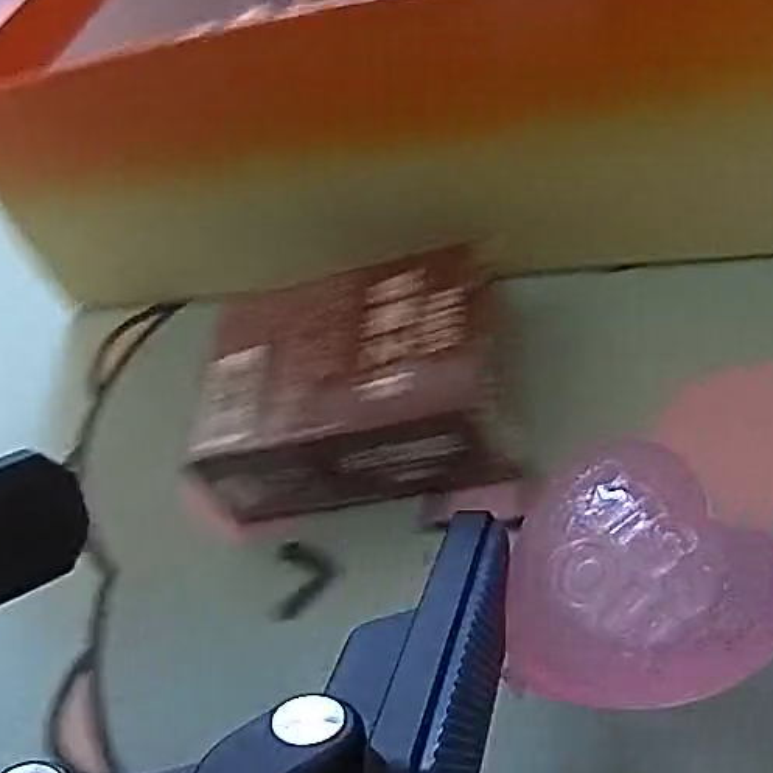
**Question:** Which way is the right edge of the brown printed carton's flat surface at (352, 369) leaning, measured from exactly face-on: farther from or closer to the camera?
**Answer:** Closer.

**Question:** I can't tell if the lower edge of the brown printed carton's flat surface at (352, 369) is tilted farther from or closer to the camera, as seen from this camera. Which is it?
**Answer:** Closer.

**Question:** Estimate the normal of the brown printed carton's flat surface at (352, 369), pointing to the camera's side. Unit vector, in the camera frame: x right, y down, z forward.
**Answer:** (-0.39, -0.59, -0.70)

